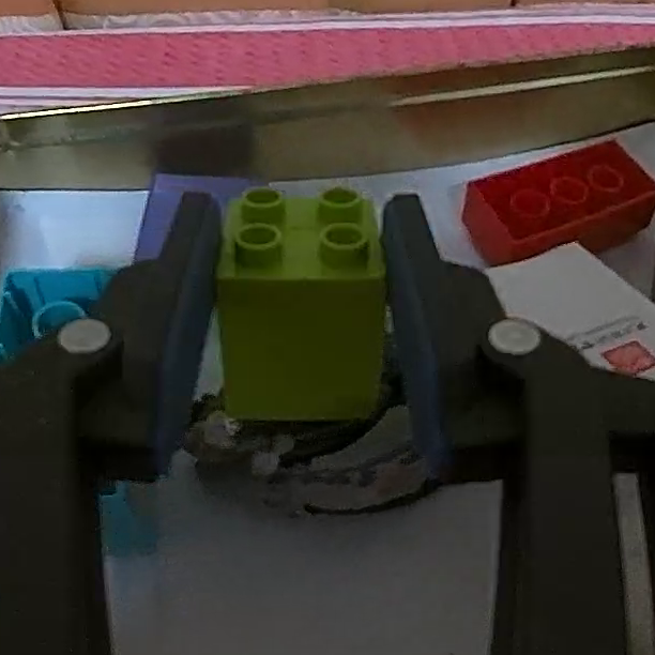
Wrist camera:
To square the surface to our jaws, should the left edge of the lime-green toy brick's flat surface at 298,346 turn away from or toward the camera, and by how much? Turn it 3 degrees toward the camera.
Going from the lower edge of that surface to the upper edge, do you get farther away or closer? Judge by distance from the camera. Closer.
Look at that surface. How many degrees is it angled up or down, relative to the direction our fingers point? 6 degrees down.
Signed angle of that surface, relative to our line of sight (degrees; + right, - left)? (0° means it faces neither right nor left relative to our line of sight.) -3
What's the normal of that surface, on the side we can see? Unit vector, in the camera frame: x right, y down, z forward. x=0.00, y=0.72, z=-0.69
